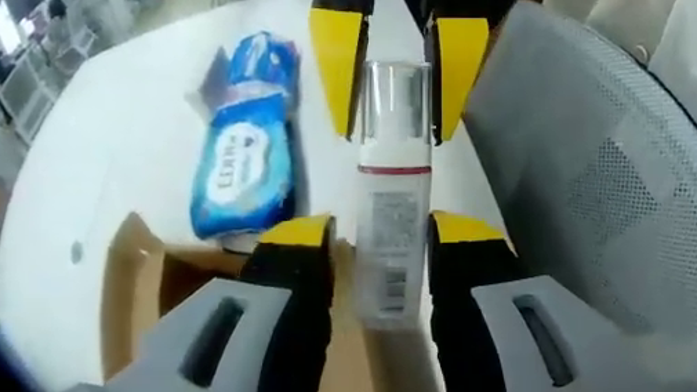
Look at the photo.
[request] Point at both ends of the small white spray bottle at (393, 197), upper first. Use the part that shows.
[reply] (398, 63) and (385, 329)
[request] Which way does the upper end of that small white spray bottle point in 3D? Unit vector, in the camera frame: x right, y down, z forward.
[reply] [0.03, -0.96, -0.27]
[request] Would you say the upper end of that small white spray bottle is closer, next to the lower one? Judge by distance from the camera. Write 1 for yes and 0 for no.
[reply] 1
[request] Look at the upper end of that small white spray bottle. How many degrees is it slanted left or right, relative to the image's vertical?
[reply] right by 3°
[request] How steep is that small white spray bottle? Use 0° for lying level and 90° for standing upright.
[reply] 41°
